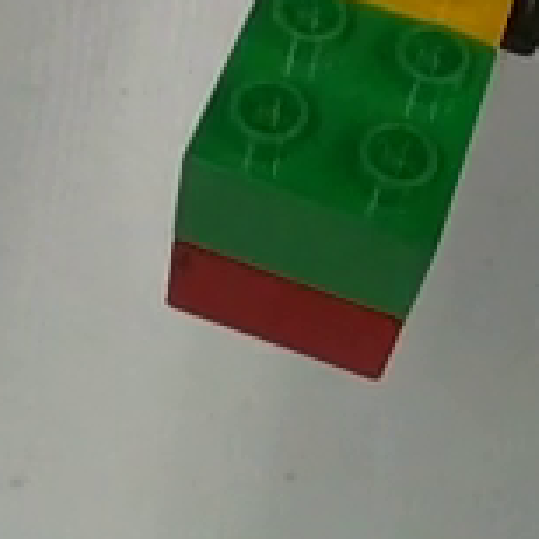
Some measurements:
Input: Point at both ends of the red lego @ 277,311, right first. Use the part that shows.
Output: 391,352 and 164,270
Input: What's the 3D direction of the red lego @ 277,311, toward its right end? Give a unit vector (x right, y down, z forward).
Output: (0.94, 0.33, -0.07)
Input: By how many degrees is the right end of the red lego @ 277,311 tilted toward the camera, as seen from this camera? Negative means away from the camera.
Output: 3
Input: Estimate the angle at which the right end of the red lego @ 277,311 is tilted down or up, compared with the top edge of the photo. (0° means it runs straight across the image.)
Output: Down by 20°
